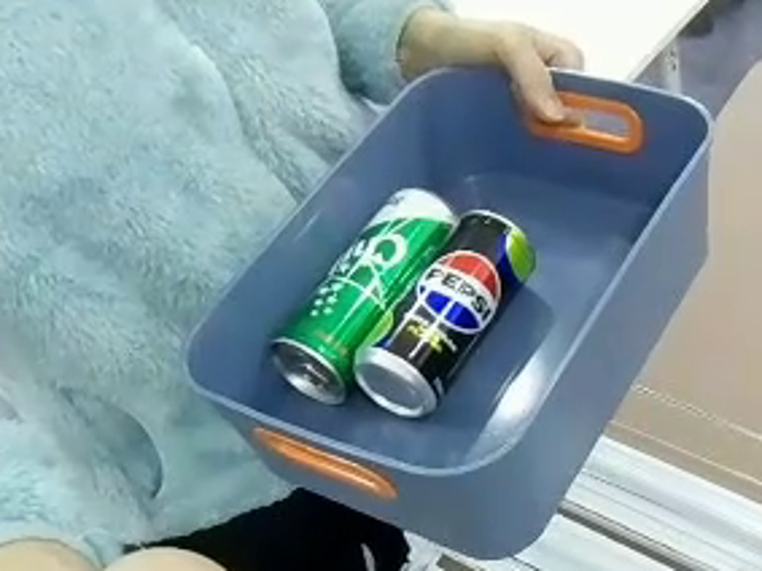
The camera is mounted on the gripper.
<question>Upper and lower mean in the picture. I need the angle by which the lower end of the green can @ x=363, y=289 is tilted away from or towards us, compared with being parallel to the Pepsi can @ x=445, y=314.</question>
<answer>0°</answer>
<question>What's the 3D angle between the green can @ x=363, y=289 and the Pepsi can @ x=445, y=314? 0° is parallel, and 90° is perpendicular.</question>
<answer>2°</answer>
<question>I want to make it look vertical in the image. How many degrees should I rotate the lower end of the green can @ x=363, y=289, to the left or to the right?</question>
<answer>turn it 37° right</answer>
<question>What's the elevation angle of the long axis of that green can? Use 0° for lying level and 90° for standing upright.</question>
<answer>3°</answer>
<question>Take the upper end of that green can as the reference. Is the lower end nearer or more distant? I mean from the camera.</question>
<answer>nearer</answer>
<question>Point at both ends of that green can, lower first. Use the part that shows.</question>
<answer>x=292, y=386 and x=435, y=194</answer>
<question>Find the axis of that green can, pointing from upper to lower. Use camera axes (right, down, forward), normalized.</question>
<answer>[-0.53, 0.73, -0.43]</answer>
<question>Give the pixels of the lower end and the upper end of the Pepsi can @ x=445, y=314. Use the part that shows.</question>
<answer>x=377, y=403 and x=514, y=226</answer>
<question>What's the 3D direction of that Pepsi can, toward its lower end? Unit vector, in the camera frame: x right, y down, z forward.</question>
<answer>[-0.56, 0.70, -0.43]</answer>
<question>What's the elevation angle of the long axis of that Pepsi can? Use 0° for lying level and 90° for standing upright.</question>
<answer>2°</answer>
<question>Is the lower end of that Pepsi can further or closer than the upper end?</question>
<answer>closer</answer>
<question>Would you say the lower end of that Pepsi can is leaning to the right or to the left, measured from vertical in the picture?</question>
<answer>left</answer>
